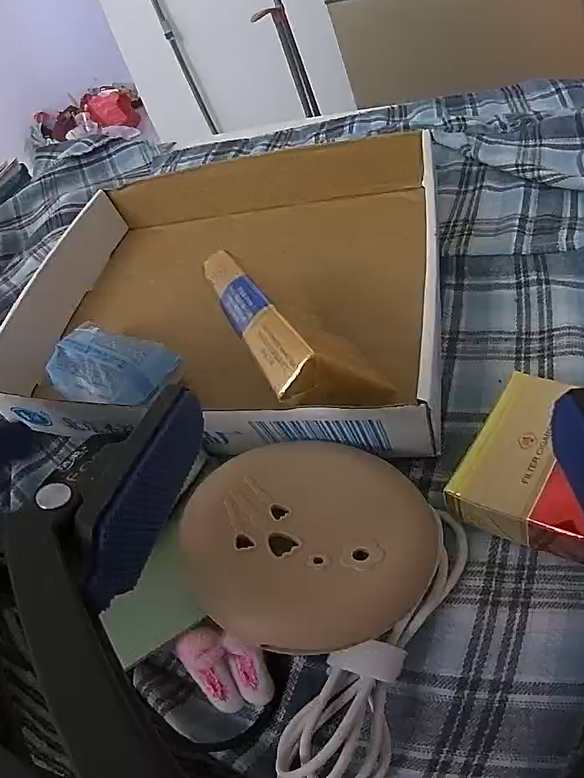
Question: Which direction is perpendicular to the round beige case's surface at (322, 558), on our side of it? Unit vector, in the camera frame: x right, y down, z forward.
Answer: [-0.10, -0.70, -0.71]

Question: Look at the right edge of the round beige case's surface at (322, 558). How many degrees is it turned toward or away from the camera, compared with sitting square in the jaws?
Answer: 1° toward

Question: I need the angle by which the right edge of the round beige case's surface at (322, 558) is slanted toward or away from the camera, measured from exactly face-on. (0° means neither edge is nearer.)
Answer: 5° toward

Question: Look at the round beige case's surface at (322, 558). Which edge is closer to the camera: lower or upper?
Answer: lower

